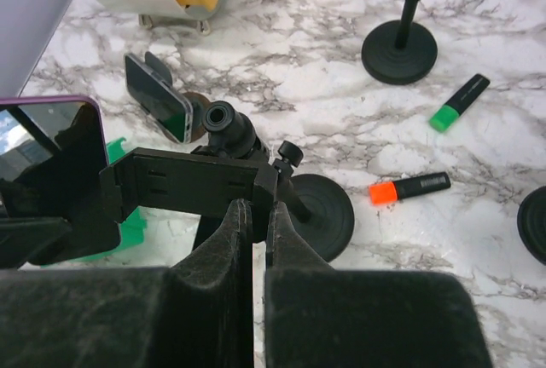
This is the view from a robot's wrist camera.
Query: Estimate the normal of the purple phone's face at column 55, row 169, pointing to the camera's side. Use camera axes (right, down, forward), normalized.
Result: x=0.41, y=0.58, z=-0.70
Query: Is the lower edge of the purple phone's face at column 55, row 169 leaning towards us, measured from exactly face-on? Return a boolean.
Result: False
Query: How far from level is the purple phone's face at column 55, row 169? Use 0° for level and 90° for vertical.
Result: 64 deg
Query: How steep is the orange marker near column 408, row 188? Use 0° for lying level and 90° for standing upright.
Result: 2 deg
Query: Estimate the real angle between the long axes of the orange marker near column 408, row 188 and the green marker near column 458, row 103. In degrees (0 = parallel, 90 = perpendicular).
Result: 32 deg
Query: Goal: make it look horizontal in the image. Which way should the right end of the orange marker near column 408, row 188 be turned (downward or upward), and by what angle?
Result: Turn it 13 deg downward
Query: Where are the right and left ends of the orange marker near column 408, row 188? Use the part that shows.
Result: column 449, row 179 and column 370, row 197
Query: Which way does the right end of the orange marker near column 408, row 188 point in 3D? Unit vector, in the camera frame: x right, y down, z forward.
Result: x=0.97, y=-0.23, z=-0.09
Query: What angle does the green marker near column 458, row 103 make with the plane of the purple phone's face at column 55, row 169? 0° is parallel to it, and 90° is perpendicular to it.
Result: 8 deg
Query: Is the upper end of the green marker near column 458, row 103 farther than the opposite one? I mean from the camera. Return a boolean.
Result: True
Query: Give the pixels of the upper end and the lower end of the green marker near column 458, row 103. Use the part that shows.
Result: column 485, row 77 and column 434, row 128
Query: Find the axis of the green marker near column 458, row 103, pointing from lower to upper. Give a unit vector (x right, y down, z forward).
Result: x=0.73, y=-0.69, z=0.07
